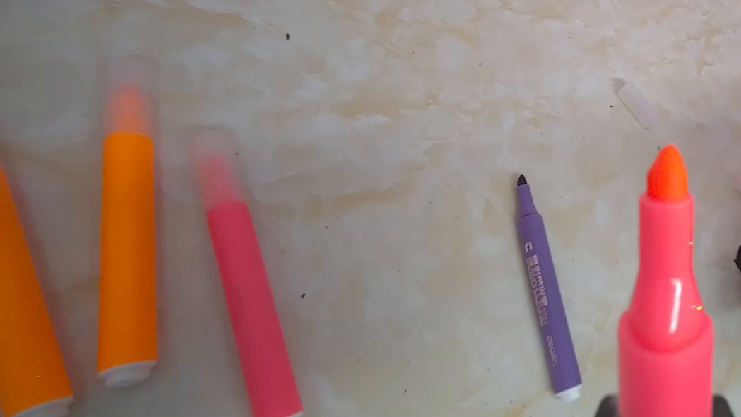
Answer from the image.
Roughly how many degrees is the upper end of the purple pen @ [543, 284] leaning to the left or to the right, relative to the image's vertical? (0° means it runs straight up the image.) Left by 13 degrees
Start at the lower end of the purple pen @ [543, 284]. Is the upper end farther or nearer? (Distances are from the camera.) Farther
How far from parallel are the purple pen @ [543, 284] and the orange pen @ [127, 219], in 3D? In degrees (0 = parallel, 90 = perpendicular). 3 degrees
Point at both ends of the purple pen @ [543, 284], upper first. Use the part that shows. [519, 175] and [570, 401]
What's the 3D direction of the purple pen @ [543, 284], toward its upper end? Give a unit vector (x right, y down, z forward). (-0.13, -0.93, 0.34)
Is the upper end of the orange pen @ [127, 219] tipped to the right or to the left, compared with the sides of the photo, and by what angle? 0 degrees
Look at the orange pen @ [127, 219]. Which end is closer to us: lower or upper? Lower
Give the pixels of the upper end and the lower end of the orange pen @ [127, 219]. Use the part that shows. [128, 59] and [126, 386]
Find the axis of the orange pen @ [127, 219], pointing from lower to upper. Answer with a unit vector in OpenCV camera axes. (-0.16, -0.91, 0.38)
